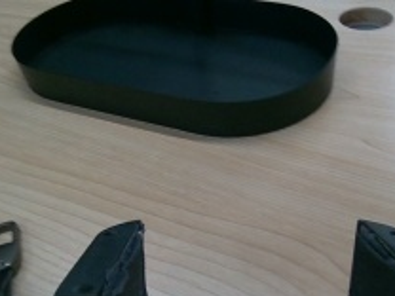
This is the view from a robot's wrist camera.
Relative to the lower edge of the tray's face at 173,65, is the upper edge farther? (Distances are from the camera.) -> yep
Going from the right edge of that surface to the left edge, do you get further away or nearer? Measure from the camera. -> further away
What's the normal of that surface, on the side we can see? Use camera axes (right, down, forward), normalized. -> x=-0.15, y=-0.75, z=-0.64
